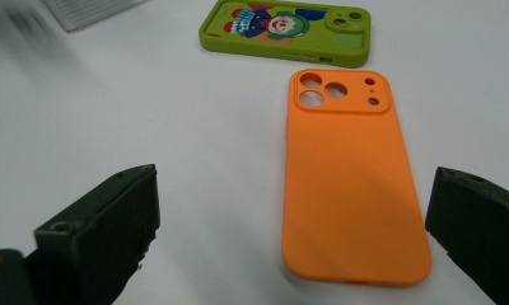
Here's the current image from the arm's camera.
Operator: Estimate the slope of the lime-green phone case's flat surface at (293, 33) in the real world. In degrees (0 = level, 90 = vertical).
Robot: 0 degrees
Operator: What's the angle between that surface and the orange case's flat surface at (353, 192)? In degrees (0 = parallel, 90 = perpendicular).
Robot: 1 degree
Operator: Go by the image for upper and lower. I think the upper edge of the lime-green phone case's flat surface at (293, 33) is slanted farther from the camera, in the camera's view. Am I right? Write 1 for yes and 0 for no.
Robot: 1
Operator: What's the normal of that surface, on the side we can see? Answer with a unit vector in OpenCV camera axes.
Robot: [-0.07, -0.56, -0.83]
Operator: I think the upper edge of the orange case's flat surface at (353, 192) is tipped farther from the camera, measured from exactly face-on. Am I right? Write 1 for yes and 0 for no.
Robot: 1
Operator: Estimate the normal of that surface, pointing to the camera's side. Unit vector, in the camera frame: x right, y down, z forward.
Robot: [-0.09, -0.55, -0.83]
